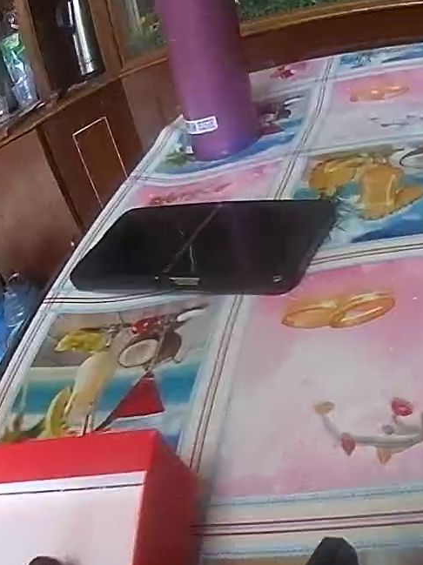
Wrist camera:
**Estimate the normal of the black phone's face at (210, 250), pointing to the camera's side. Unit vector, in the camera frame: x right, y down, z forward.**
(-0.34, -0.75, -0.57)

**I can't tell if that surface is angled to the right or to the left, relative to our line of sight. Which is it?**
Left.

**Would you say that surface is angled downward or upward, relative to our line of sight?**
Up.

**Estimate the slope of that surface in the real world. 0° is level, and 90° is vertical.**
4°.

